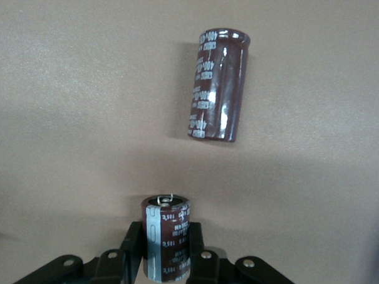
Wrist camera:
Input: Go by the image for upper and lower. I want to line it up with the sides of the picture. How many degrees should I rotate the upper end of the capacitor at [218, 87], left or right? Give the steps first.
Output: Ends: upper [224, 28]; lower [213, 140]
Result: turn it 6° left
